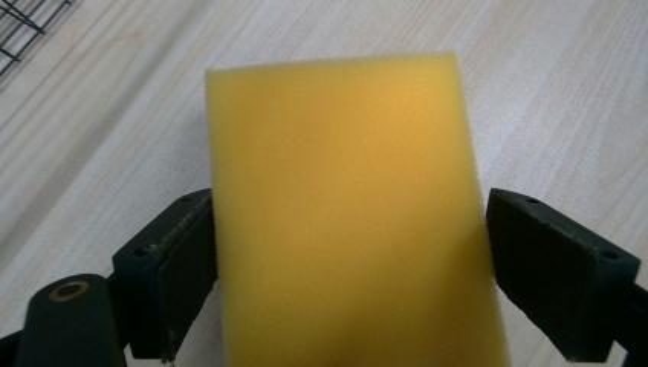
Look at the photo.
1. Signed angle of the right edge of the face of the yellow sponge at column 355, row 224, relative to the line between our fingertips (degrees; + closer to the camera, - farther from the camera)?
-3
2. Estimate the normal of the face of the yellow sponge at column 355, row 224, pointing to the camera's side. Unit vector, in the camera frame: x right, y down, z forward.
x=0.05, y=-0.13, z=-0.99
